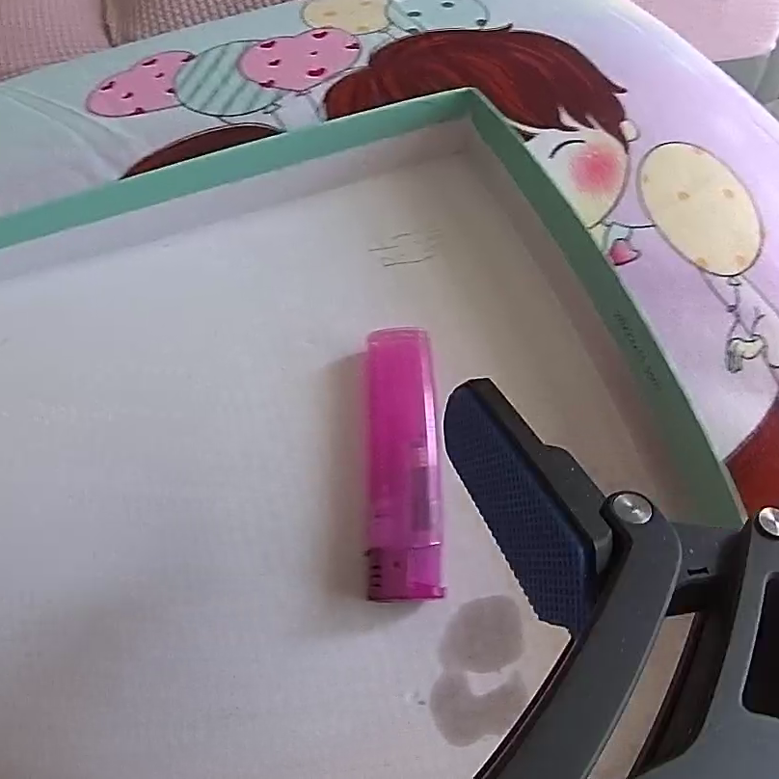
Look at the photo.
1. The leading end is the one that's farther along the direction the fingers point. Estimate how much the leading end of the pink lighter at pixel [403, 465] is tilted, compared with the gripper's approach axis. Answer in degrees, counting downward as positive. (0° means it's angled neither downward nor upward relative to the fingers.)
-34
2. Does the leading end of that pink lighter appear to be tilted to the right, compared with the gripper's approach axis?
yep
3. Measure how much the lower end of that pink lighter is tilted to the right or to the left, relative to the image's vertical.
1 degree right
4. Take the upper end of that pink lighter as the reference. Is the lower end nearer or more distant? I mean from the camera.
nearer
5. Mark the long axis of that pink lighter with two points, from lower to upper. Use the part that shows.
[402, 601] and [395, 327]
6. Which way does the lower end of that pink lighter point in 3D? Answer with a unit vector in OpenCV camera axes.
[0.06, 0.91, -0.41]
